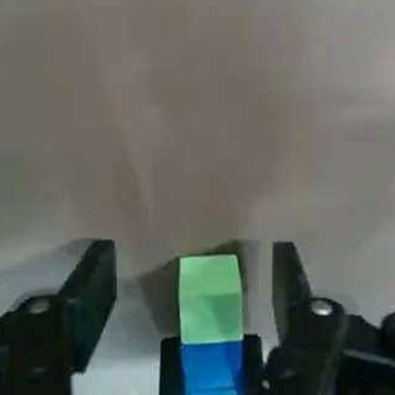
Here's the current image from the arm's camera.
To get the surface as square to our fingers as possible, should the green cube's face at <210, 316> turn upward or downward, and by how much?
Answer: turn it up by 5°
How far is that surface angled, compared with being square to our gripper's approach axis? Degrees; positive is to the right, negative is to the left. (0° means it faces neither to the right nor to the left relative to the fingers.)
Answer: 3
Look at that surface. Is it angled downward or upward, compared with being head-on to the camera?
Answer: down
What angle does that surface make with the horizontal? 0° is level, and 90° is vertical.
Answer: 7°
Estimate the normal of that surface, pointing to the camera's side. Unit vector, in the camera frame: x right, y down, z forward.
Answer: (-0.01, 0.38, -0.92)
